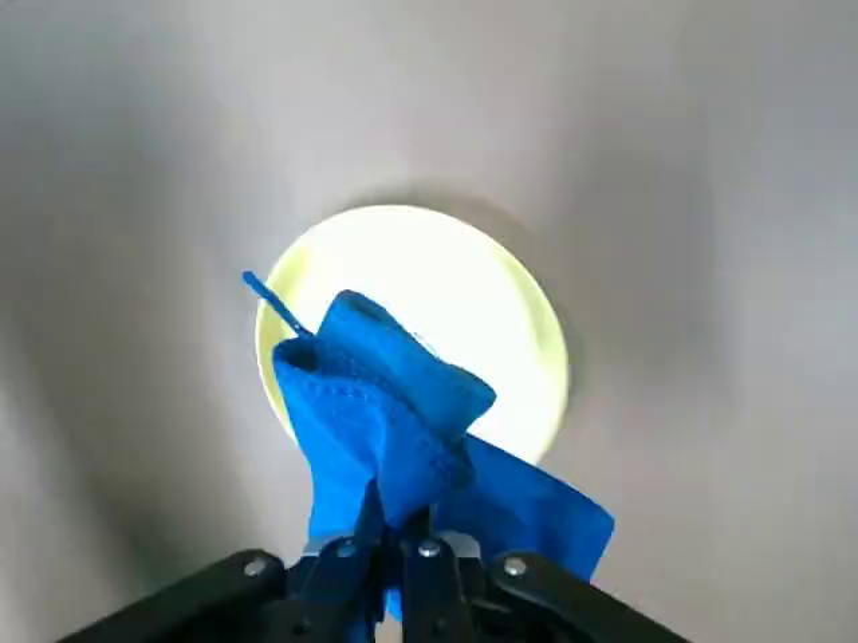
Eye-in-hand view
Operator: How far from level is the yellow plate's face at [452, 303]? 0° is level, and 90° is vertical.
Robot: 2 deg
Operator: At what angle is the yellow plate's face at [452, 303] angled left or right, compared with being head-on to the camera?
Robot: 14 deg left
